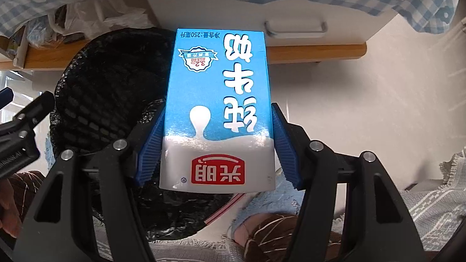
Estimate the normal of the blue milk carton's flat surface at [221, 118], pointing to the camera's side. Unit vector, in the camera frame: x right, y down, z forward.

(0.10, -0.16, -0.98)

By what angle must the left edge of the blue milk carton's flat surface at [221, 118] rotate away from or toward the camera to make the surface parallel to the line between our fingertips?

Turn it 2 degrees away from the camera

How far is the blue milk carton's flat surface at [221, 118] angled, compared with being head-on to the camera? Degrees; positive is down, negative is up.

-13

